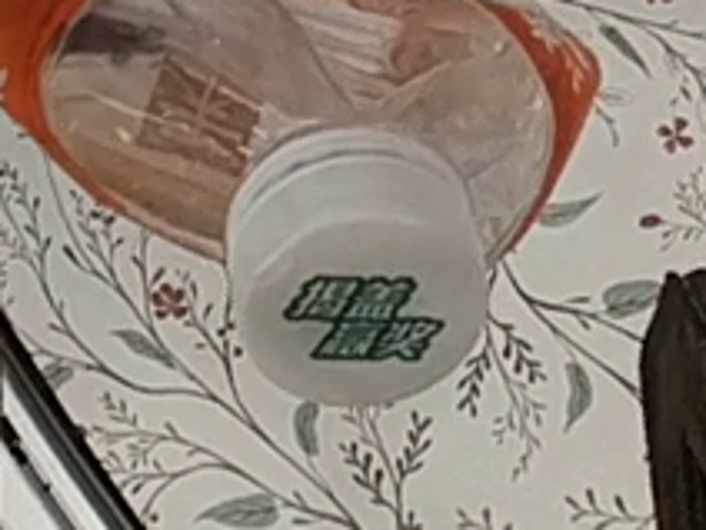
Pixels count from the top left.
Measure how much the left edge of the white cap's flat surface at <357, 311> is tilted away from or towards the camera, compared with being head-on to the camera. 7 deg towards
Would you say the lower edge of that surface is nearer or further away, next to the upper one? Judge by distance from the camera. further away
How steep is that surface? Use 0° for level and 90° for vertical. 47 deg
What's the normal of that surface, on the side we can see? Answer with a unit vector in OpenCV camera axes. x=0.09, y=0.64, z=-0.77
